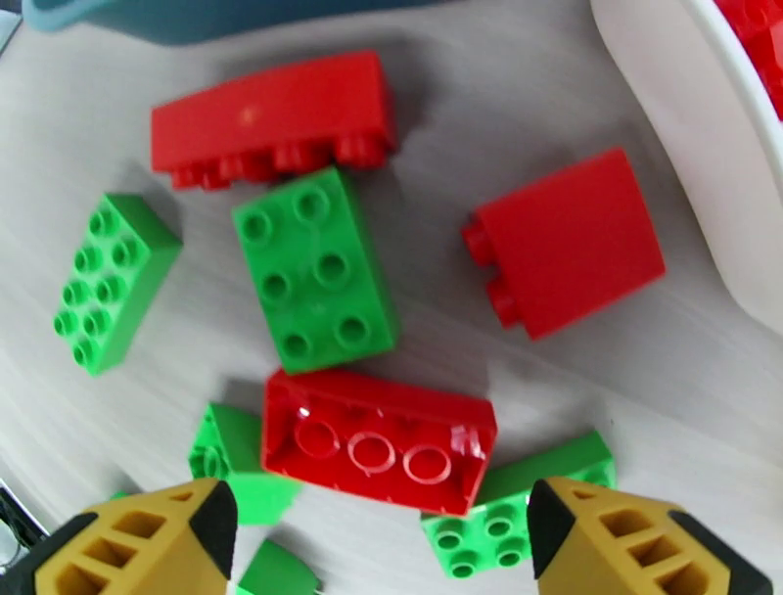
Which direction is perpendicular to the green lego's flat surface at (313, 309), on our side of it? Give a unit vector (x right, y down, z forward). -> [-0.13, 0.17, -0.98]
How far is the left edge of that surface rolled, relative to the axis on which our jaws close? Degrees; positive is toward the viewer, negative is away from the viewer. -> -7
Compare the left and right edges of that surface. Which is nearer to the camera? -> The right edge
